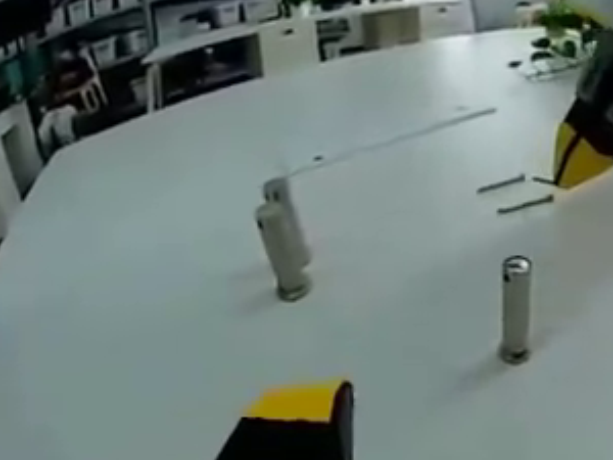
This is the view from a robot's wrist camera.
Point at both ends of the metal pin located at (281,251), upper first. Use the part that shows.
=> (266,202) and (298,298)
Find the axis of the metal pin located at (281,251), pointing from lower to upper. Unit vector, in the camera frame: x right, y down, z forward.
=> x=-0.24, y=-0.85, z=-0.47
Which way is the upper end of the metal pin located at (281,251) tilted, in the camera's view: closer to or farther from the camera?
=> closer to the camera
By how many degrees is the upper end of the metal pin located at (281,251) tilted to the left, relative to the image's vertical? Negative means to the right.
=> 18
